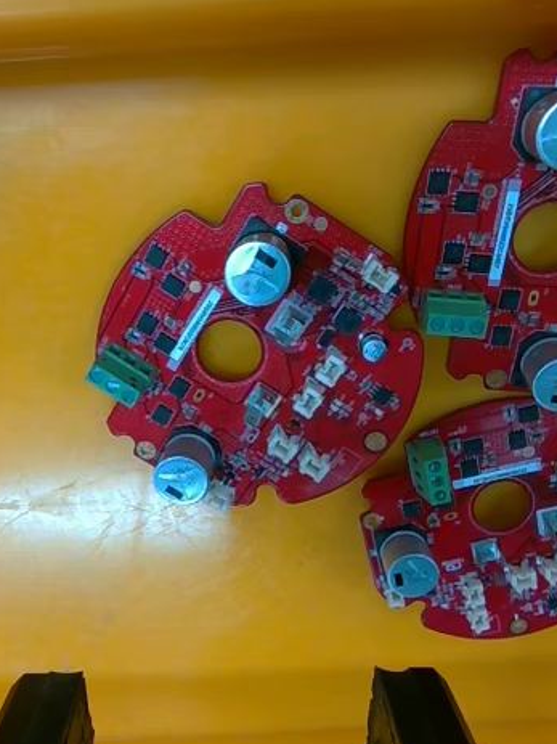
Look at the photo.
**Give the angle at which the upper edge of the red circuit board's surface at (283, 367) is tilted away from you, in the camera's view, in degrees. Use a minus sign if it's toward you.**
-22

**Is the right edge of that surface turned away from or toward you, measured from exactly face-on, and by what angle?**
Toward me by 3°

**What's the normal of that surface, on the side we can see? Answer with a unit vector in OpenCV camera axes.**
[-0.05, 0.38, -0.92]

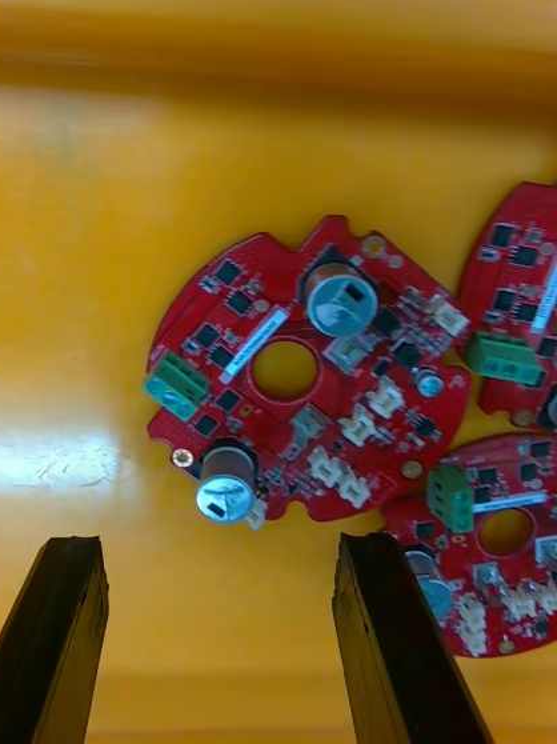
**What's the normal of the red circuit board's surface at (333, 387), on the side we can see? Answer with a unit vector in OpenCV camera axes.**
[0.03, 0.41, -0.91]

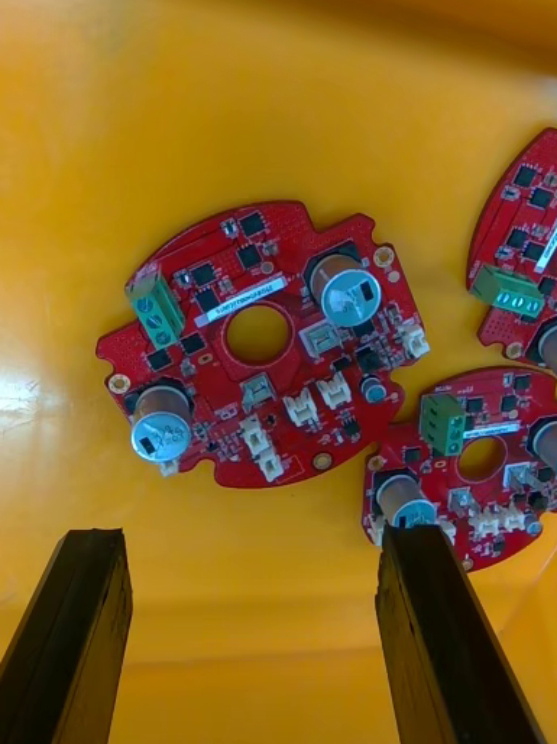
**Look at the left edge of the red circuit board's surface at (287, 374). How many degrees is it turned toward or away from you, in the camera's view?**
Toward me by 12°

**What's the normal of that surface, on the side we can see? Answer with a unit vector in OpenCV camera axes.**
[0.16, 0.49, -0.86]

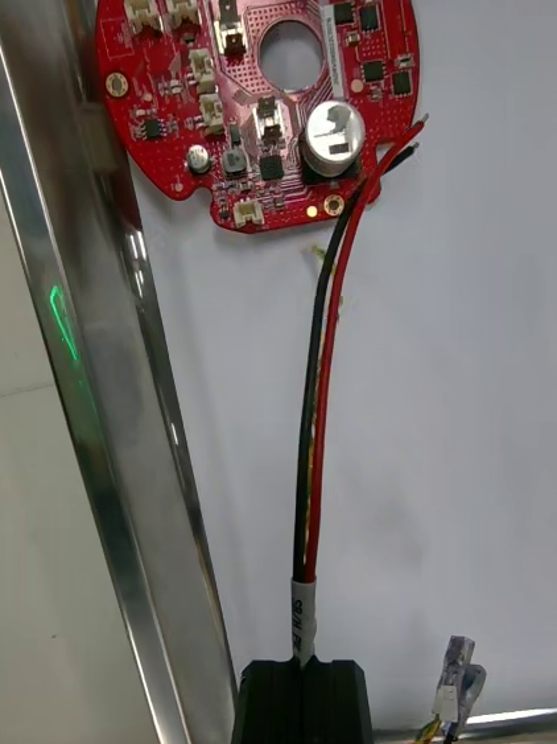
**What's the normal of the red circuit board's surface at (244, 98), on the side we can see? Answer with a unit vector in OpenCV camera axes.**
[0.04, 0.11, -0.99]

